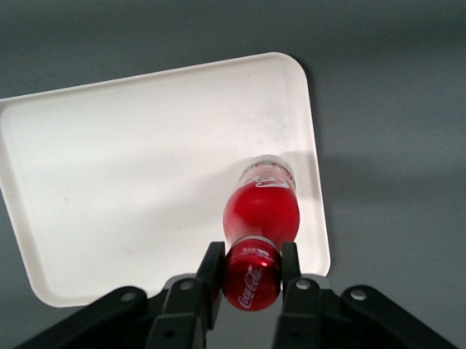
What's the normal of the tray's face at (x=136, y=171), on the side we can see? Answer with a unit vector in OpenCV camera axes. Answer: (-0.19, 0.26, -0.95)
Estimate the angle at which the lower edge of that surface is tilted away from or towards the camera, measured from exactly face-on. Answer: Away by 16 degrees.
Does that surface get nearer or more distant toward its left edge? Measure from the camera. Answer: More distant.
